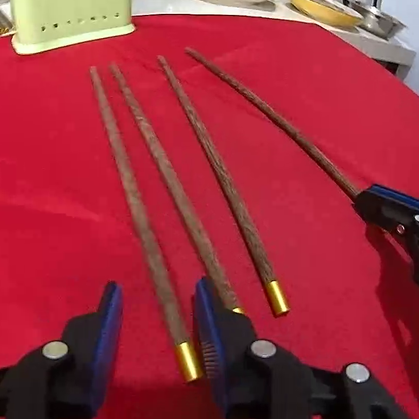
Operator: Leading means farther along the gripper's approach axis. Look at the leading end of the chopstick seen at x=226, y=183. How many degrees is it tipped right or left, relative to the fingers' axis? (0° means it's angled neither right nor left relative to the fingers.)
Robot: Left by 14 degrees
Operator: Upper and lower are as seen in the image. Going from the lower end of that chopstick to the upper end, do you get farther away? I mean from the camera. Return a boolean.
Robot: True
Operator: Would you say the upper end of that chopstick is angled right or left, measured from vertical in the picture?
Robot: Left
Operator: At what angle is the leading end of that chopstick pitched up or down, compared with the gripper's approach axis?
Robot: Up by 36 degrees
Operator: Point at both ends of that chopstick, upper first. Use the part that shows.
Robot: x=159, y=55 and x=283, y=315
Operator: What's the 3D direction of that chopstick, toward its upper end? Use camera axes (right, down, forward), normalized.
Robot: [-0.30, -0.76, 0.58]
